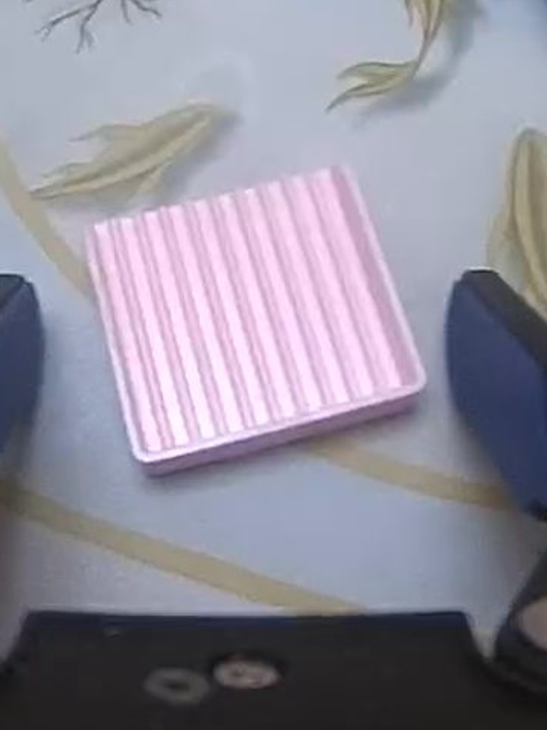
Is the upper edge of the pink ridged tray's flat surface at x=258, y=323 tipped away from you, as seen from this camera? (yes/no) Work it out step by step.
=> Normal (right, down, forward): [-0.02, -0.37, -0.93]
Result: Yes.
